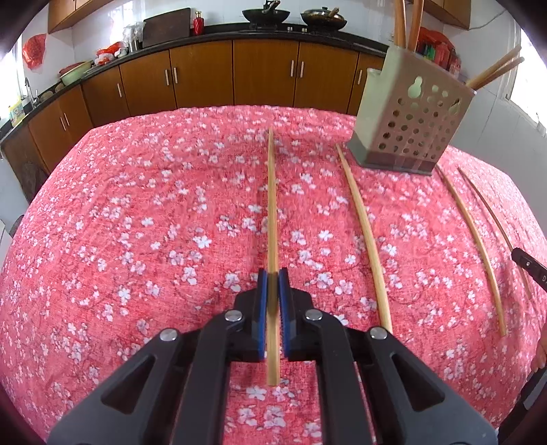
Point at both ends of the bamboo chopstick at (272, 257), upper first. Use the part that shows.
(270, 127) and (274, 385)
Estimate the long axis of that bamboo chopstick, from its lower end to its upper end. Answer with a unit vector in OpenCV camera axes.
(-0.02, -0.78, 0.63)
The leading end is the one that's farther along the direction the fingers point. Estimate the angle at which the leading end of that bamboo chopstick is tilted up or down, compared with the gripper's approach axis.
Up by 36 deg.
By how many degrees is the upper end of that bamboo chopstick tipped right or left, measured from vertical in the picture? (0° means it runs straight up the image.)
Left by 1 deg.
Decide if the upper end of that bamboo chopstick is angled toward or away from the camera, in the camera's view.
Away.
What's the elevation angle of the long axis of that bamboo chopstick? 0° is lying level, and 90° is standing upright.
1 deg.
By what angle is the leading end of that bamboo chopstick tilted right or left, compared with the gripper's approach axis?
Left by 1 deg.
